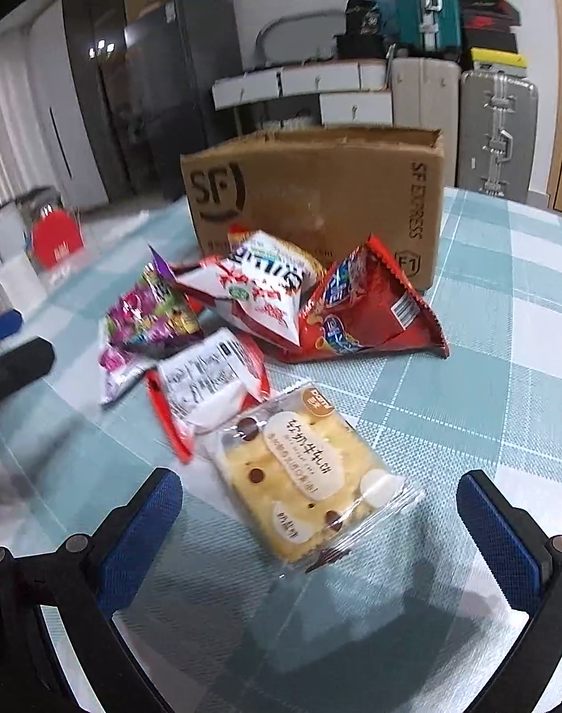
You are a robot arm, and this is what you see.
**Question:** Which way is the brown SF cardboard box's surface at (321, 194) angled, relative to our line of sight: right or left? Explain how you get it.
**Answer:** Normal (right, down, forward): x=-0.43, y=0.65, z=-0.63
Result: left

